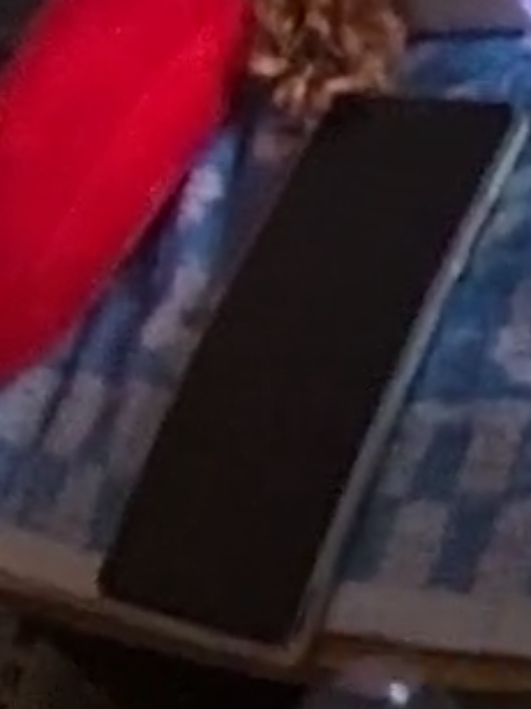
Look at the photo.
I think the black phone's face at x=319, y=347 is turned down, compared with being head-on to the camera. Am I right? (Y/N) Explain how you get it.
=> Normal (right, down, forward): (-0.53, -0.58, -0.62)
Result: N
